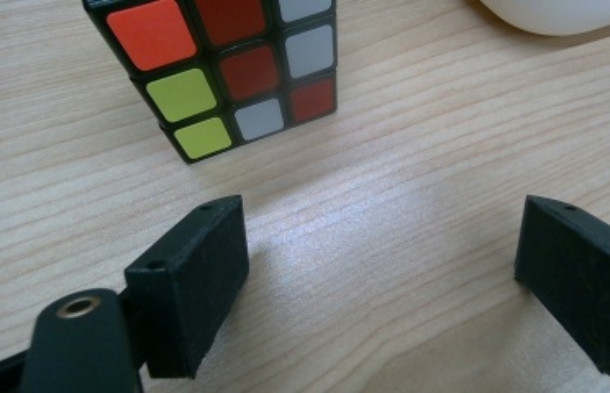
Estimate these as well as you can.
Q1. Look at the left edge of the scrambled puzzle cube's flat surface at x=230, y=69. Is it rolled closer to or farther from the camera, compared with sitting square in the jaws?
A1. closer

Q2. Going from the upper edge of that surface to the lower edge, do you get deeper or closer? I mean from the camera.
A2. deeper

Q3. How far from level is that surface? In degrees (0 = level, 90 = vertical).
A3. 90°

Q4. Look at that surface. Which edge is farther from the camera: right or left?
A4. right

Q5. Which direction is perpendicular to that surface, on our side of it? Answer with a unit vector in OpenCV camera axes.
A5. [0.40, 0.78, -0.49]

